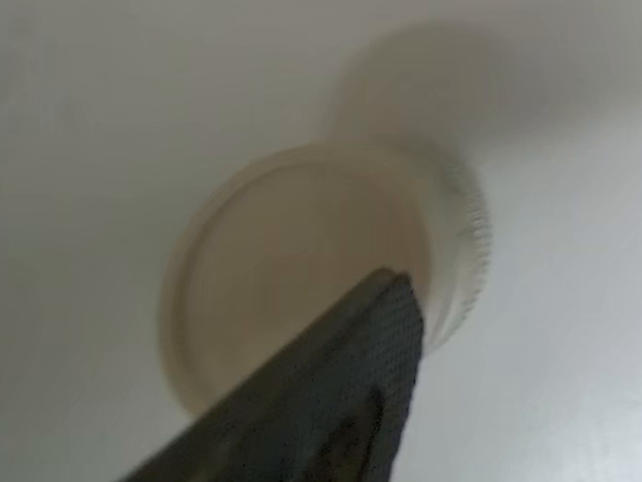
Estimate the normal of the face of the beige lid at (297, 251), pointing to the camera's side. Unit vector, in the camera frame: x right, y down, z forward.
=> x=-0.40, y=0.11, z=-0.91
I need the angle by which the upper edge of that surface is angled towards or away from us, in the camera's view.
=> 8° towards.
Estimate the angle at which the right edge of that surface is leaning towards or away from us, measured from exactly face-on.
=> 25° towards.
